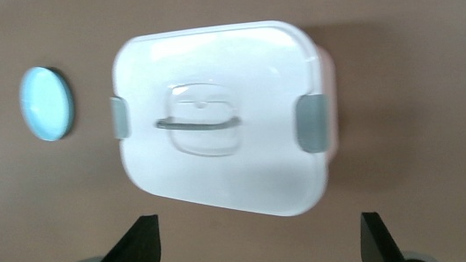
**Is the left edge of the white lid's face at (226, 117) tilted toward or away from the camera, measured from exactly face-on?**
away from the camera

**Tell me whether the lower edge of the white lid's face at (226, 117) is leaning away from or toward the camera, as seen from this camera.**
away from the camera

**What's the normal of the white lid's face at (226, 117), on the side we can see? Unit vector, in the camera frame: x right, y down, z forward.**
[-0.56, 0.22, -0.80]

